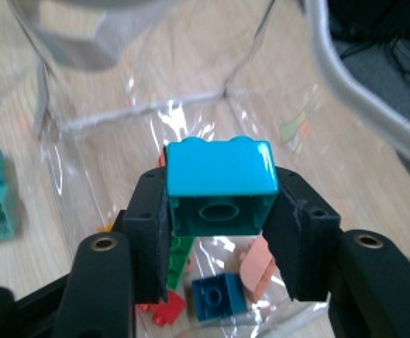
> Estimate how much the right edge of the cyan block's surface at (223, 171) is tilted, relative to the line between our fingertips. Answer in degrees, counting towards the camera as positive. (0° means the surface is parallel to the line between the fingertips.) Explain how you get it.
Normal (right, down, forward): [0.06, -0.50, -0.86]
Line between the fingertips: [1.00, 0.01, 0.05]
Result: -1
